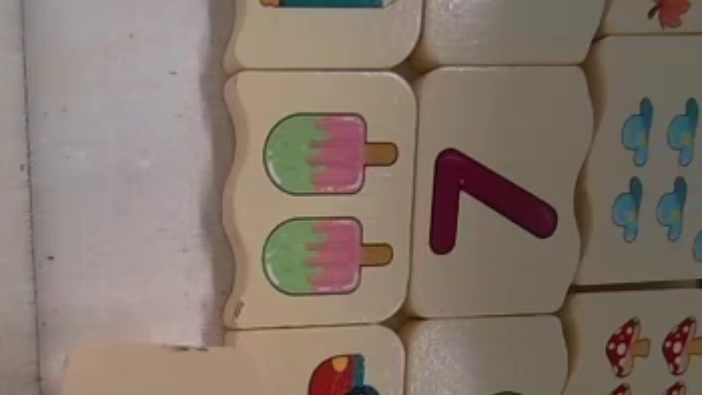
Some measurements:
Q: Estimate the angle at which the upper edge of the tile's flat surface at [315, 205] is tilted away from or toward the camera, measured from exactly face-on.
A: 4° away.
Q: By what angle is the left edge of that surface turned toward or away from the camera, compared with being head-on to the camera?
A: 24° toward.
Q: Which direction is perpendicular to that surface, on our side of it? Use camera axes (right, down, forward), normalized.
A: (0.44, -0.07, -0.90)
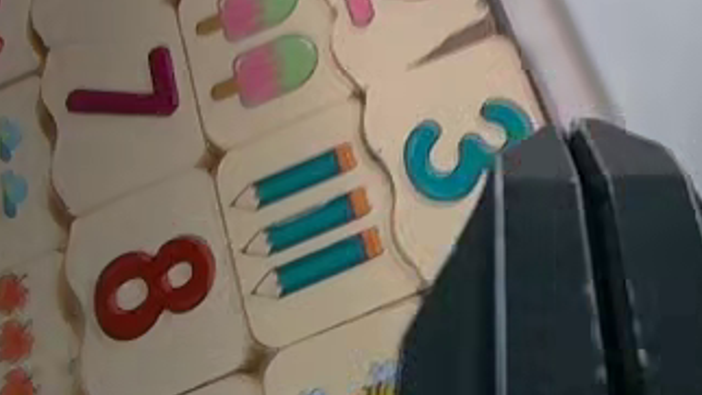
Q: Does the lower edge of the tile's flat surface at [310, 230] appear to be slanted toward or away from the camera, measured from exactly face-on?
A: Toward.
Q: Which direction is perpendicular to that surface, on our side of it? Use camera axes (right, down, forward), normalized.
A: (-0.32, -0.31, -0.90)
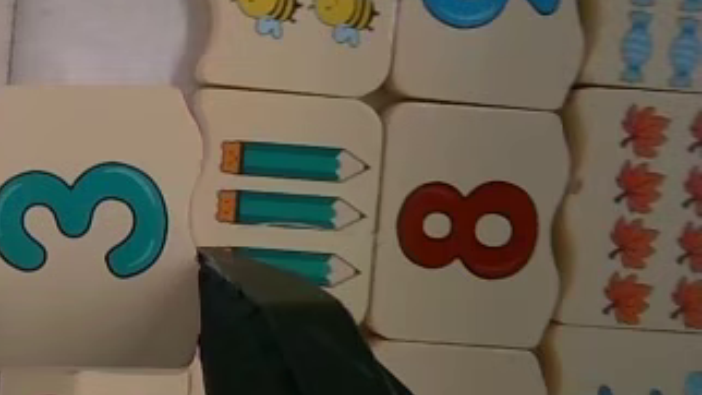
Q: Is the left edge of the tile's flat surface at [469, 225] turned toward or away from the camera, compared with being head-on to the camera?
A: Toward.
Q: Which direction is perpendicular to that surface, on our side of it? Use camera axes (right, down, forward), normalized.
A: (0.38, 0.05, -0.93)
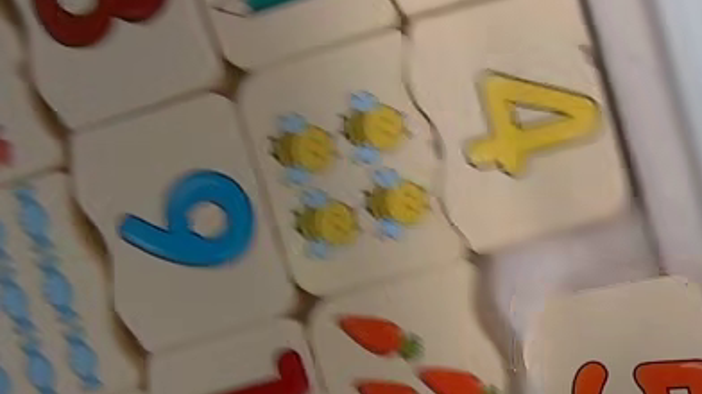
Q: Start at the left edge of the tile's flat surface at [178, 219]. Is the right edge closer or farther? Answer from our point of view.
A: Closer.
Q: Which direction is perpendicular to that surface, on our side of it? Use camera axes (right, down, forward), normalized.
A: (-0.30, -0.10, -0.95)
